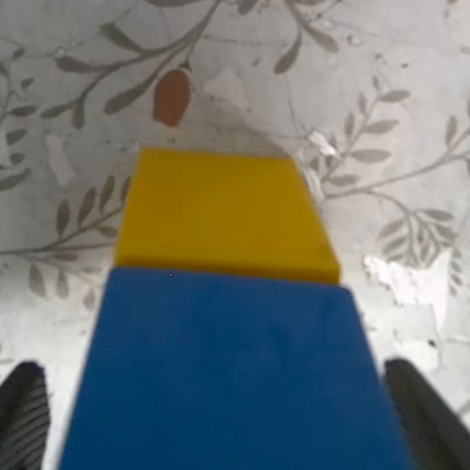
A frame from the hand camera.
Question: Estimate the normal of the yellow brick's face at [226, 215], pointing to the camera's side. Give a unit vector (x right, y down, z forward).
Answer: [0.10, -0.88, -0.47]

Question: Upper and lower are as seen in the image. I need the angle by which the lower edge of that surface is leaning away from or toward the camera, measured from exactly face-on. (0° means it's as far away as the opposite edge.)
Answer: toward by 63 degrees

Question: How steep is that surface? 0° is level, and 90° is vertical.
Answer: 90 degrees

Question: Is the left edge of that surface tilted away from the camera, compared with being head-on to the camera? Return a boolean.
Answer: false

